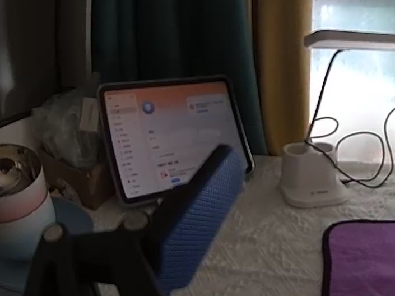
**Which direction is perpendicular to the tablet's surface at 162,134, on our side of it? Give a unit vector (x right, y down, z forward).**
x=0.37, y=-0.15, z=-0.92

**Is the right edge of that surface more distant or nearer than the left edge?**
more distant

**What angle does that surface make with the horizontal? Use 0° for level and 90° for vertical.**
64 degrees

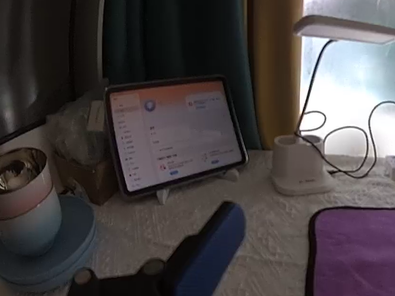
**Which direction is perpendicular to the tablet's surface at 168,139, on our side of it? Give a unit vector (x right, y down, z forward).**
x=0.33, y=-0.19, z=-0.92

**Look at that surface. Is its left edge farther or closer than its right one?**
closer

